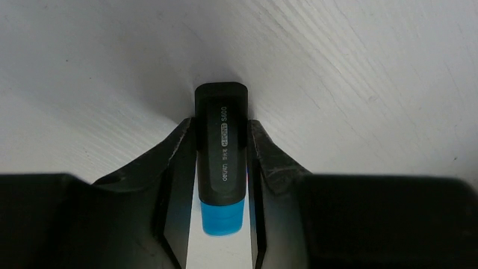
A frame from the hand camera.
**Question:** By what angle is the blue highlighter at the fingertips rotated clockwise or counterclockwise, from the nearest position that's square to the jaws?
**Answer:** Clockwise by 3 deg

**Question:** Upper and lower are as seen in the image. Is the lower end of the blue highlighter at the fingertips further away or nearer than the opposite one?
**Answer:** Further away

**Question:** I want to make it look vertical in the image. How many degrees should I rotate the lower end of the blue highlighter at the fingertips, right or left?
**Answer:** Turn it right by 2 deg

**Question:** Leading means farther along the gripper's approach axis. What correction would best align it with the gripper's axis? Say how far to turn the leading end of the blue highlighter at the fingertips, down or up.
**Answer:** Turn it down by 58 deg

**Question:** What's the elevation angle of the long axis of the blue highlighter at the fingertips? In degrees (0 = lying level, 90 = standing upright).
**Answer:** 16 deg

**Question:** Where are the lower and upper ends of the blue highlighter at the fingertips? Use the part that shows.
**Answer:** 218,235 and 224,82

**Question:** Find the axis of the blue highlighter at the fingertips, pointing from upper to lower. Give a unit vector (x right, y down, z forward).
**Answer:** x=-0.05, y=0.89, z=0.45

